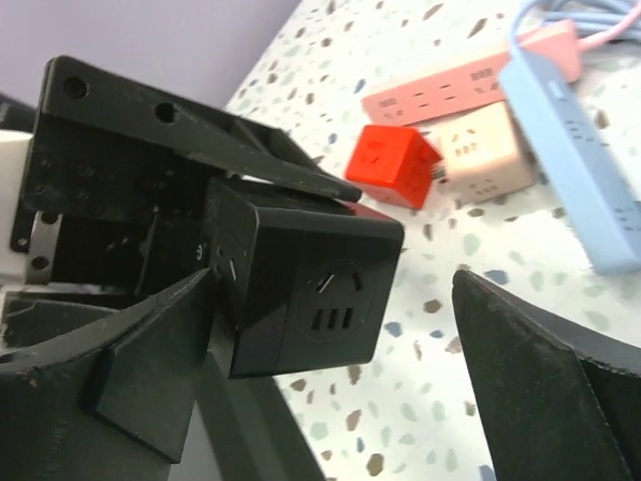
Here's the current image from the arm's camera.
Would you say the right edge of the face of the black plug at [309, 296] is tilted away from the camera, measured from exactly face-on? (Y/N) Y
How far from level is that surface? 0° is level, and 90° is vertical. 79 deg
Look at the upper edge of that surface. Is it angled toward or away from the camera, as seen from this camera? Toward
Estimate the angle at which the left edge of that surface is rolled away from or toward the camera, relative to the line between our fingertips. 31 deg toward
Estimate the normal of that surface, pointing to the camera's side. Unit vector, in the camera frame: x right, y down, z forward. (0.47, 0.31, -0.82)
